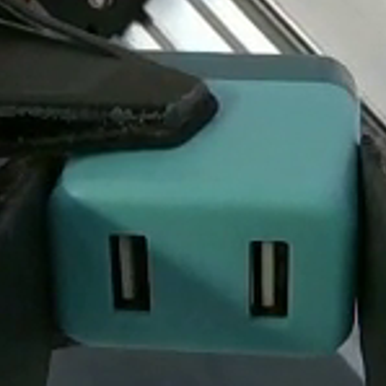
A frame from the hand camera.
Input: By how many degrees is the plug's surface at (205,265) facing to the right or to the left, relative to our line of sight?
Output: To the left by 7 degrees.
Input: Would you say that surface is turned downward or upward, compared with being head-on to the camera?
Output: Downward.
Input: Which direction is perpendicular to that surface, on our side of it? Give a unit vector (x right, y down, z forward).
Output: [-0.12, 0.48, -0.87]
